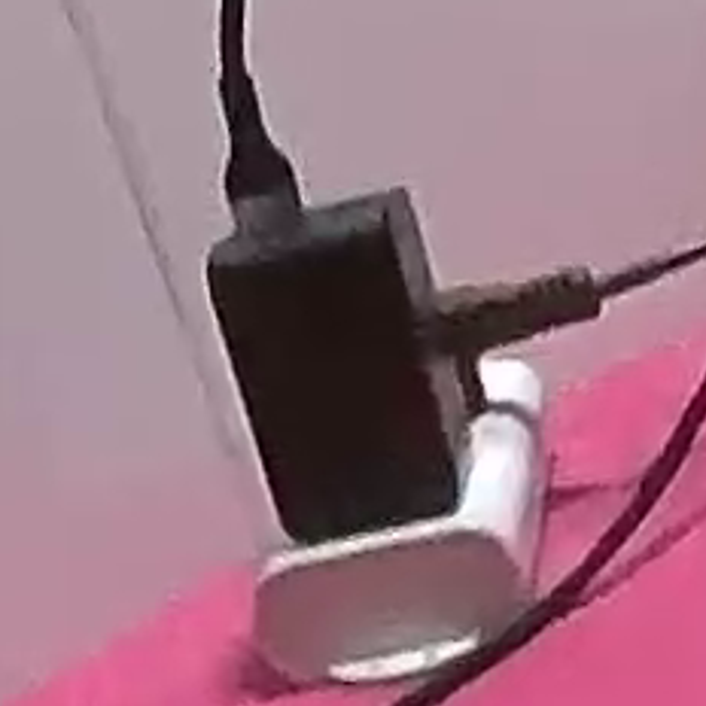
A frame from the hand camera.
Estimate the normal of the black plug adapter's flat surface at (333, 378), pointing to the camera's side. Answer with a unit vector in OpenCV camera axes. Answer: x=-0.03, y=0.25, z=-0.97
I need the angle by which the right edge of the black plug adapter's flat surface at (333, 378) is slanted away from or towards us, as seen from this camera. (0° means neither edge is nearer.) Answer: Towards us by 3 degrees
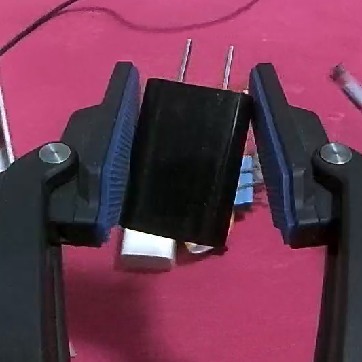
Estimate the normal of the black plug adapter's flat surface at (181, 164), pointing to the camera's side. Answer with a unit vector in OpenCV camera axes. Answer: x=-0.09, y=0.02, z=-1.00
